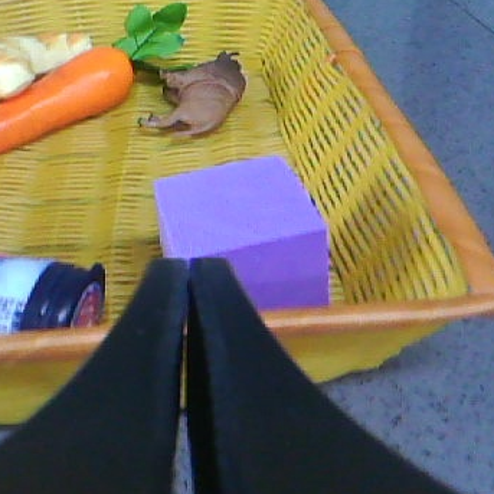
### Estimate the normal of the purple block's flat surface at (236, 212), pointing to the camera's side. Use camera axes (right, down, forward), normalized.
[-0.03, -0.77, -0.64]

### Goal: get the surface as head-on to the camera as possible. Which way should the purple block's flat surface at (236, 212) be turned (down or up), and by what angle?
Turn it down by 53 degrees

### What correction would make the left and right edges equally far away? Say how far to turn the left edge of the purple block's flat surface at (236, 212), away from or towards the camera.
Turn it towards the camera by 4 degrees

